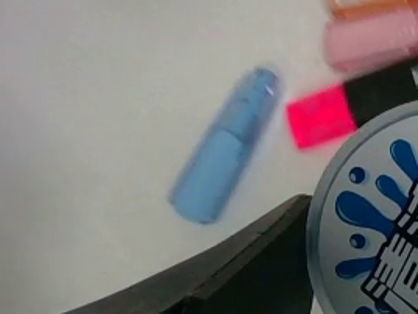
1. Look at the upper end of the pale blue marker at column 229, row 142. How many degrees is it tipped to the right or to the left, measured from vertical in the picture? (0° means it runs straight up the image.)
30 degrees to the right
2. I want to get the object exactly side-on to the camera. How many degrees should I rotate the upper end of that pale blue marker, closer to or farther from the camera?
turn it 5 degrees farther from the camera
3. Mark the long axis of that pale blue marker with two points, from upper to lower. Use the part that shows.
column 270, row 70 and column 185, row 219
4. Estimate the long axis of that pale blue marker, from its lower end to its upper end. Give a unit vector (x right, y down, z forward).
x=0.46, y=-0.88, z=-0.11
